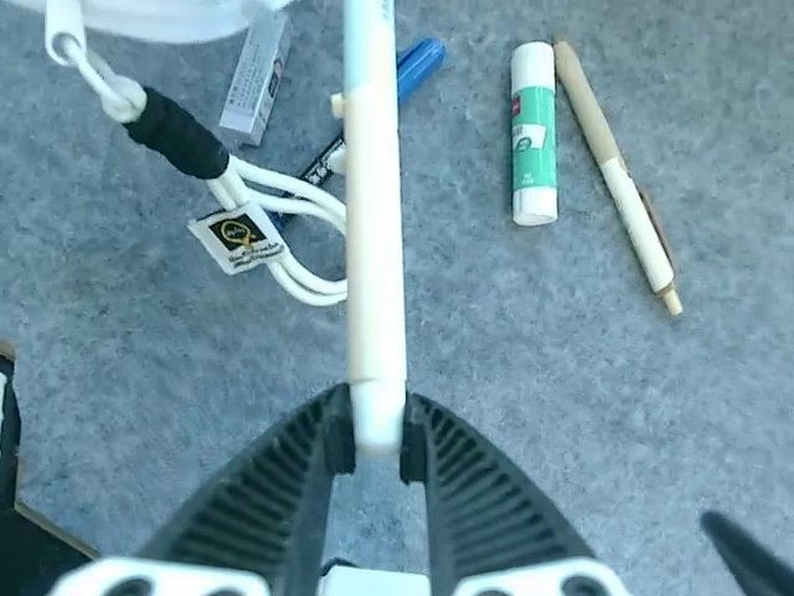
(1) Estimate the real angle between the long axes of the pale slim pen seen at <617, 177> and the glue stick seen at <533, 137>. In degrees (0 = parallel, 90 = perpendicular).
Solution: 22°
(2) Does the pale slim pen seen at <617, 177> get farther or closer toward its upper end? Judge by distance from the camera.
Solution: farther
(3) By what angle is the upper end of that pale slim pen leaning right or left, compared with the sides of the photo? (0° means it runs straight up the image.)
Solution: 24° left
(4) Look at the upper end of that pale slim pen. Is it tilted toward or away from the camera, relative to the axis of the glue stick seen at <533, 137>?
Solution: toward
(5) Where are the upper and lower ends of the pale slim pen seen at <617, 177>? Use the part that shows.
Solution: <555, 37> and <679, 313>
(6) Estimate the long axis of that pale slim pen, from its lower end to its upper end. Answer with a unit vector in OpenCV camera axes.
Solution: (-0.37, -0.92, 0.11)
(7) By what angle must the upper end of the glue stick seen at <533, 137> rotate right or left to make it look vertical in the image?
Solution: turn it 2° right
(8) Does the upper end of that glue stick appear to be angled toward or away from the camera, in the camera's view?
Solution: away
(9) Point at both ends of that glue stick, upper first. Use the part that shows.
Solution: <531, 42> and <536, 225>
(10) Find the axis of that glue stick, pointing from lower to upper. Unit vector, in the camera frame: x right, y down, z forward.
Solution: (0.01, -0.99, 0.15)
